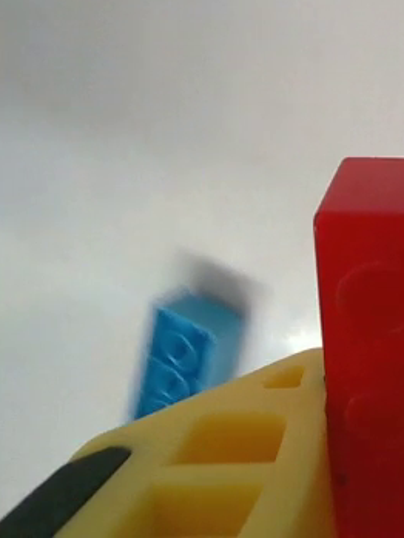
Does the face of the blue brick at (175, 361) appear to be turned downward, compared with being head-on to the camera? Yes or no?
yes
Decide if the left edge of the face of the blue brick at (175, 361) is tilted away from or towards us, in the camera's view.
away from us
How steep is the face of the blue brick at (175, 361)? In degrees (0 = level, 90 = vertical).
0°
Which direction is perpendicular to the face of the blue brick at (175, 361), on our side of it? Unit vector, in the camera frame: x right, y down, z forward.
[-0.61, 0.26, -0.75]
